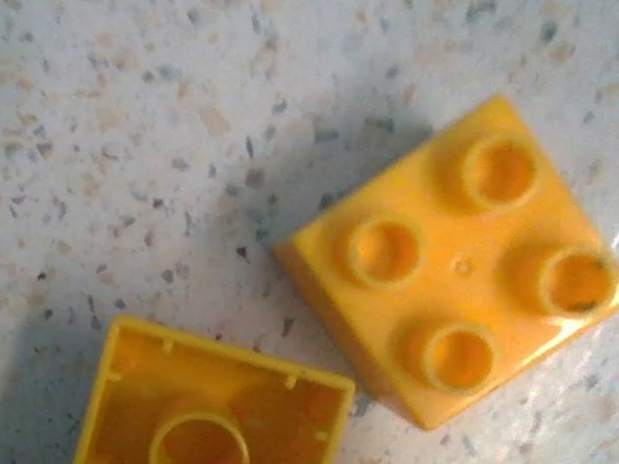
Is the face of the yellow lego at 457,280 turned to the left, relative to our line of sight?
No
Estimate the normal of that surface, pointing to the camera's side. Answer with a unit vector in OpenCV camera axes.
(0.18, -0.10, -0.98)
